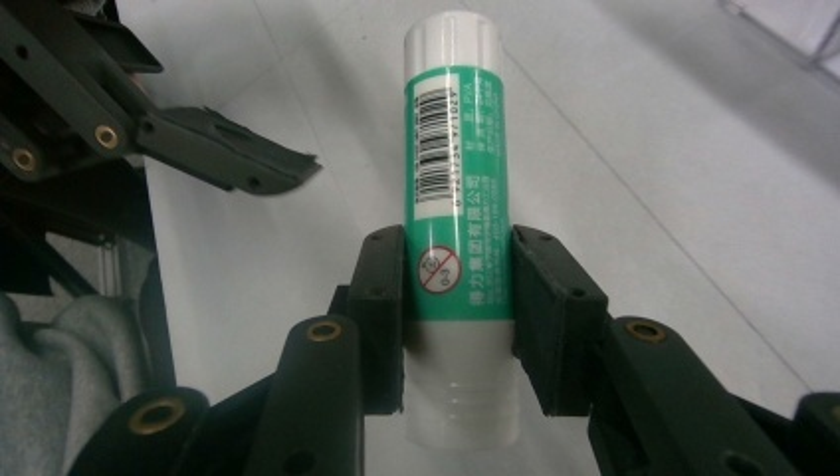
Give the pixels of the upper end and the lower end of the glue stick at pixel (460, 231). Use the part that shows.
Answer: (456, 12) and (463, 449)
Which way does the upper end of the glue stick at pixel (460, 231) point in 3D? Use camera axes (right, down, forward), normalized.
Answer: (-0.01, -1.00, 0.08)
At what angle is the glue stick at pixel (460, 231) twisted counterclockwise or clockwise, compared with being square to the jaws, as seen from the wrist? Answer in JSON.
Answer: {"direction": "counterclockwise", "degrees": 1}
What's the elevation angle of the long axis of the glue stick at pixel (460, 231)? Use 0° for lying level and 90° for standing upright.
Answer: 15°
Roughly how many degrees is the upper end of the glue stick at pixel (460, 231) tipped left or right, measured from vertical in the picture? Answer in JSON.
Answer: {"direction": "left", "degrees": 1}
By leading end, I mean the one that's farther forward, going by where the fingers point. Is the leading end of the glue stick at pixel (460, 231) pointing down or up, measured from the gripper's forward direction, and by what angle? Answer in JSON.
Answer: {"direction": "up", "degrees": 67}
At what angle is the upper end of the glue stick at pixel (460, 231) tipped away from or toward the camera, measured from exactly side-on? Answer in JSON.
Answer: {"direction": "away", "degrees": 7}
